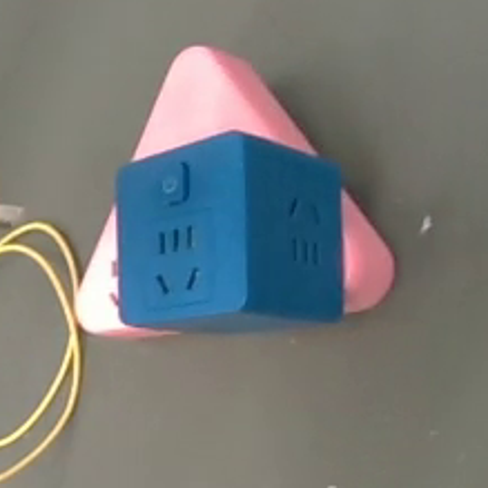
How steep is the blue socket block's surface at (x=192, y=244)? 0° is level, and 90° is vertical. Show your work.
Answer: Normal (right, down, forward): x=-0.60, y=-0.15, z=-0.78
Up: x=-0.61, y=-0.33, z=-0.73
Result: 10 degrees
